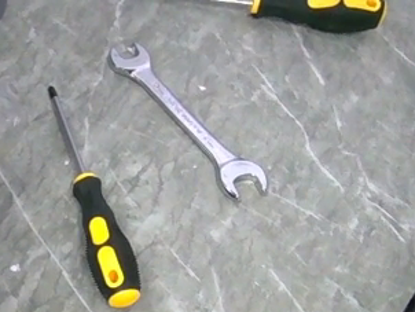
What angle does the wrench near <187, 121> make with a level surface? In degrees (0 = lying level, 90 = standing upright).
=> 0 degrees.
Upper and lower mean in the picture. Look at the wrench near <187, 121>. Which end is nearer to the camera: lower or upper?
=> Lower.
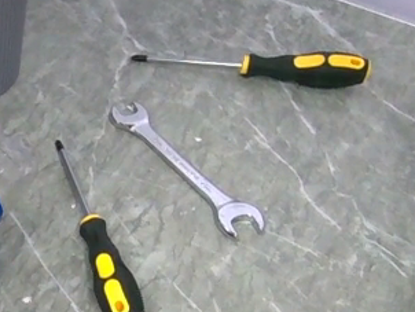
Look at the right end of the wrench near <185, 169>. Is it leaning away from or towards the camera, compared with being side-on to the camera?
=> Towards.
